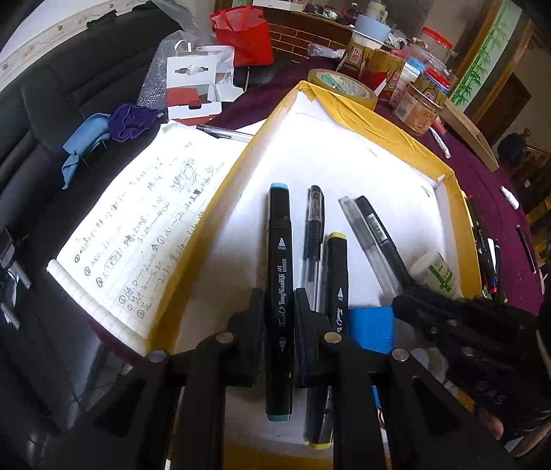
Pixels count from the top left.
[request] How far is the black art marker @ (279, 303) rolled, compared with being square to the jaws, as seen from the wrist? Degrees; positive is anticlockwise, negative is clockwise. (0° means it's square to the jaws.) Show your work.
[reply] Ends: upper (279, 183); lower (279, 421)
Axis, lower to upper (right, down, forward): [0.01, -0.88, 0.47]
Fingers: [0.00, -0.25, 0.97]
Result: 0
